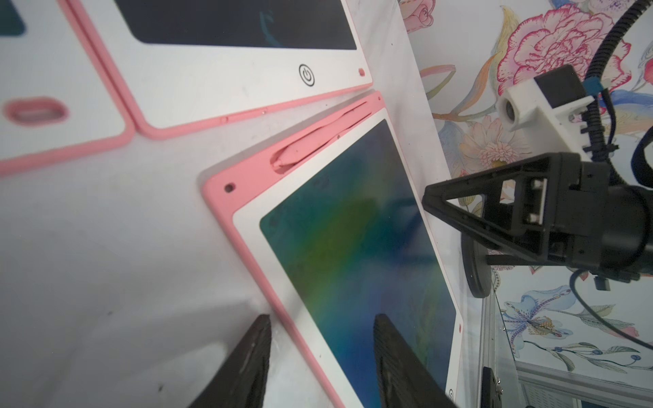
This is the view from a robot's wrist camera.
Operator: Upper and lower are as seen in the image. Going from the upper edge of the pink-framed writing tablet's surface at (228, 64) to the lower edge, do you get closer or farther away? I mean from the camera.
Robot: closer
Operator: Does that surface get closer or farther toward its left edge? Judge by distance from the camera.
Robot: closer
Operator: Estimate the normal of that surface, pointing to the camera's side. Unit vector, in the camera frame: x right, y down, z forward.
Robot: [0.74, -0.16, -0.66]
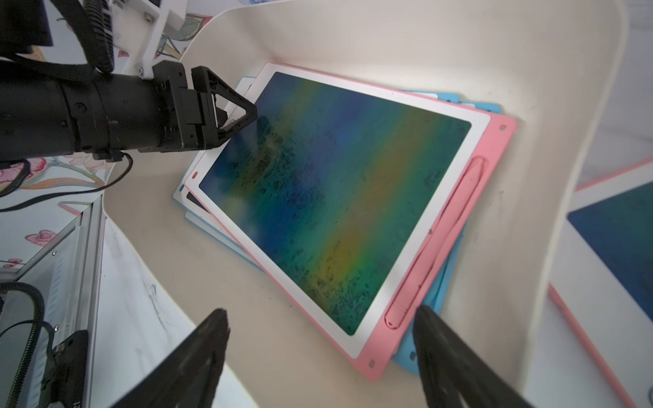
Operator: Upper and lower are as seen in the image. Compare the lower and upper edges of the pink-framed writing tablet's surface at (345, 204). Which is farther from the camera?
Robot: upper
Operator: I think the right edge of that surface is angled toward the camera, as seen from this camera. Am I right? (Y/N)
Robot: Y
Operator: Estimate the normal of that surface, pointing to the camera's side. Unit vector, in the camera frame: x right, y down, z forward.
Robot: [-0.42, -0.28, -0.86]
